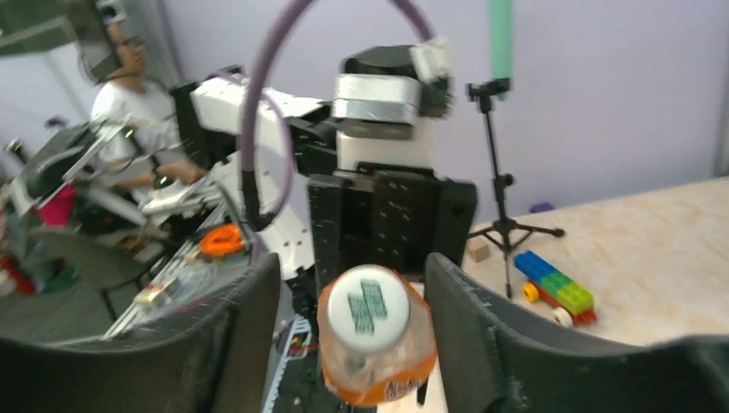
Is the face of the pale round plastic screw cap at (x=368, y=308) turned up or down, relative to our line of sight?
Up.
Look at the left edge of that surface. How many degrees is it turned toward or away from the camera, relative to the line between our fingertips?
Away by 7°.
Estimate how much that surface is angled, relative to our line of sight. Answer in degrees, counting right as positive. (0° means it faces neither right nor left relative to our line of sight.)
-6
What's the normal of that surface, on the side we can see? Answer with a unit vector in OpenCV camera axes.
[-0.11, -0.48, -0.87]
